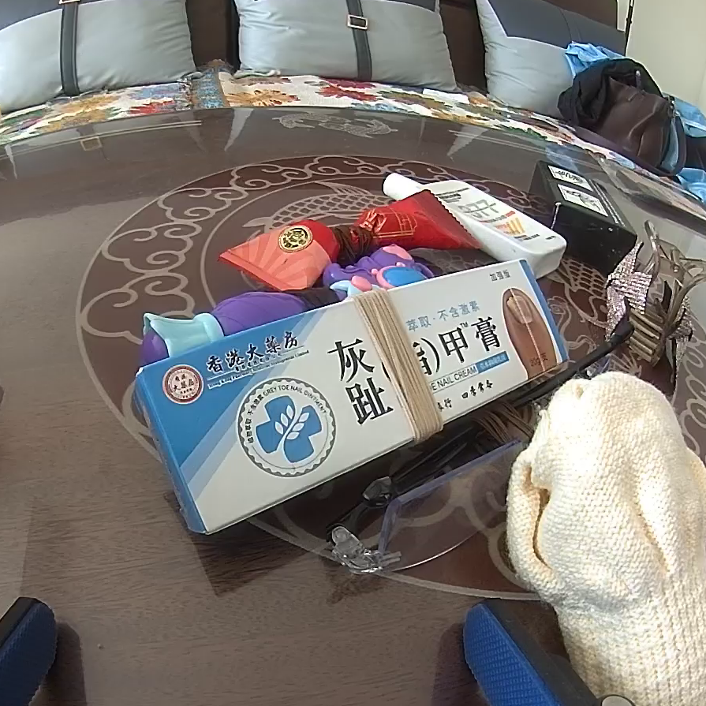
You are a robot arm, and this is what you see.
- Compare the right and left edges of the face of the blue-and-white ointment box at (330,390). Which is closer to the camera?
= the left edge
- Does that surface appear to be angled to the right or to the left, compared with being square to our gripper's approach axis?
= to the right
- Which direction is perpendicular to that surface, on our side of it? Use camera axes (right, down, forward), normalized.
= x=0.44, y=-0.31, z=-0.84
